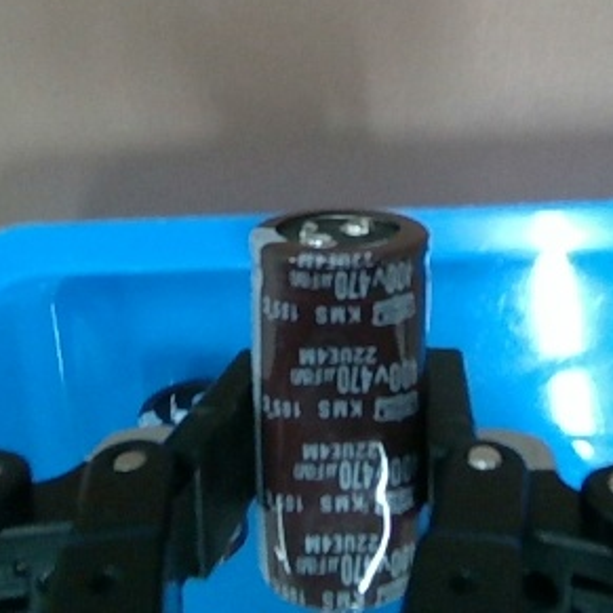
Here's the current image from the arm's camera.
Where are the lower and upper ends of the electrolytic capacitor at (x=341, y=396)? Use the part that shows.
(x=340, y=612) and (x=342, y=209)
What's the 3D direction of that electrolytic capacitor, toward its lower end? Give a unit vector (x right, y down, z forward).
x=0.01, y=0.96, z=0.27
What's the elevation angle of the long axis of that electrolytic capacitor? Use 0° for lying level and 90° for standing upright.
9°
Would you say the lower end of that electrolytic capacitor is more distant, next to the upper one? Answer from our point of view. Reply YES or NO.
YES
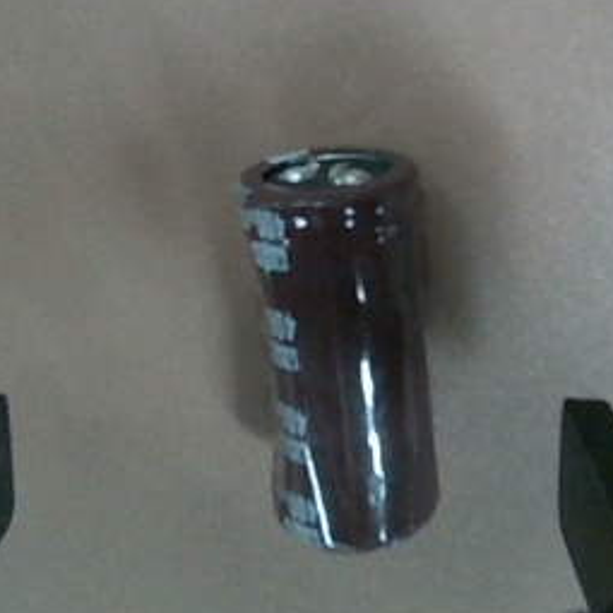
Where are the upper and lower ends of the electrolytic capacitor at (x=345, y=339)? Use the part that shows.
(x=324, y=147) and (x=367, y=550)
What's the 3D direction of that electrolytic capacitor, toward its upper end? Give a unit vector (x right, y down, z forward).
x=-0.11, y=-0.92, z=-0.38
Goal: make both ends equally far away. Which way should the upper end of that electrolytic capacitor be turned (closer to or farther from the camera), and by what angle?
Turn it farther from the camera by 25°
